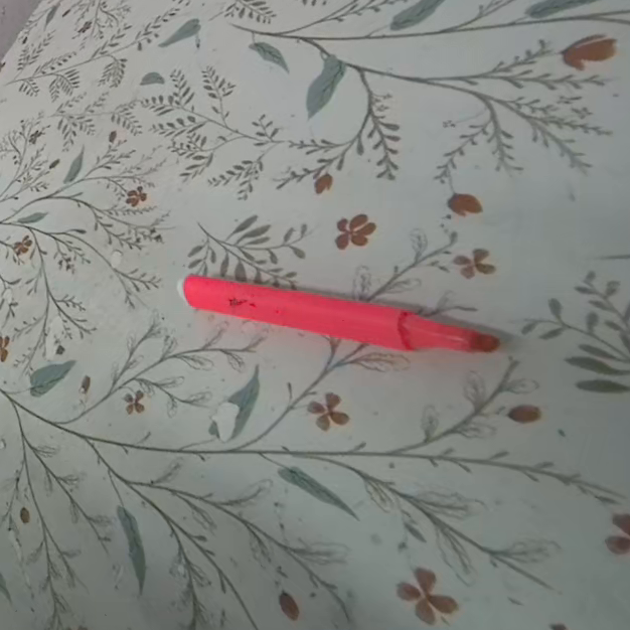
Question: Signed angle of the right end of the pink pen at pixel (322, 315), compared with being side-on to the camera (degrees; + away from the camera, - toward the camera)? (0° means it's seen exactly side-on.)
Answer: -30

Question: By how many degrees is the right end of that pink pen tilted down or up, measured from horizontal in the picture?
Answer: 10° down

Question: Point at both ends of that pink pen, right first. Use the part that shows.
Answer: (498, 347) and (182, 289)

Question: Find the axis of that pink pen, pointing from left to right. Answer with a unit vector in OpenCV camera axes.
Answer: (0.86, 0.09, -0.50)

